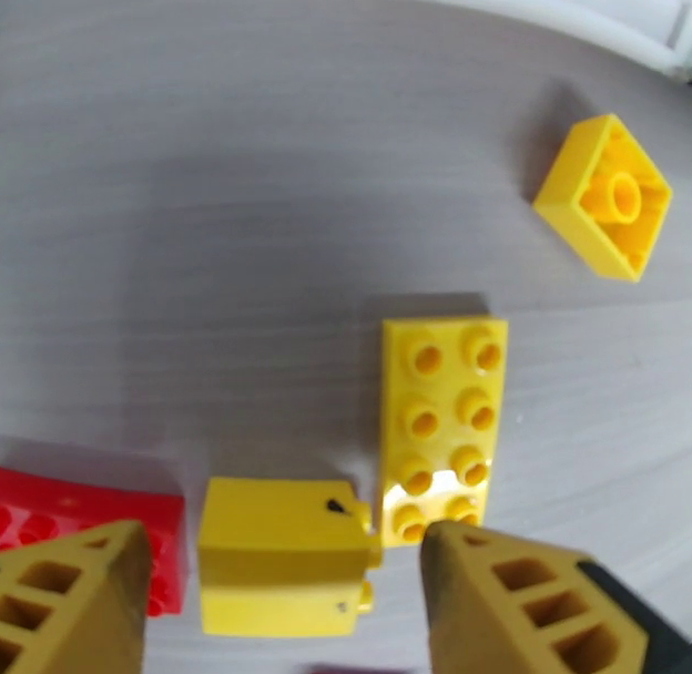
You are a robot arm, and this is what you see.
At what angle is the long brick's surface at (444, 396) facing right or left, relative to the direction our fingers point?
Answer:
left by 1°
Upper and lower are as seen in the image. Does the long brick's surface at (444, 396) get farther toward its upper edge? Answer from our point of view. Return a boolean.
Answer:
false
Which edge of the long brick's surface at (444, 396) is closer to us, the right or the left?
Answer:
left
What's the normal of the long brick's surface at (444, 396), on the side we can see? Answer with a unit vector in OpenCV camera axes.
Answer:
[0.14, 0.20, -0.97]
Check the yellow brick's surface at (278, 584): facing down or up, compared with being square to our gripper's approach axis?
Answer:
up
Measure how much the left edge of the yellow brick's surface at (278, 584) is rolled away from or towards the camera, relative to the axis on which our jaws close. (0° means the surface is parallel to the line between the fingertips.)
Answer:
towards by 1°
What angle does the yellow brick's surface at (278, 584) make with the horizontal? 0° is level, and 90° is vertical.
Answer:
0°
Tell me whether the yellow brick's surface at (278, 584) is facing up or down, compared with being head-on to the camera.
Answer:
down
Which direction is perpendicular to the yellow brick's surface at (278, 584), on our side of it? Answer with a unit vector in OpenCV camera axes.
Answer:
[0.17, 0.21, -0.96]
